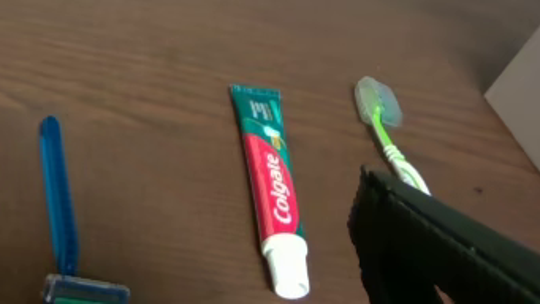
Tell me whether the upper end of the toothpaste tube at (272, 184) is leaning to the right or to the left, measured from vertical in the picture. left
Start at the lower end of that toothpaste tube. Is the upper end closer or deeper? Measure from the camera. deeper
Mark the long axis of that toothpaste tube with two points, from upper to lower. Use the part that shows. (255, 82) and (292, 298)
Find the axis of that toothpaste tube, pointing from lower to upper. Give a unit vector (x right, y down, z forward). (-0.11, -0.77, 0.63)
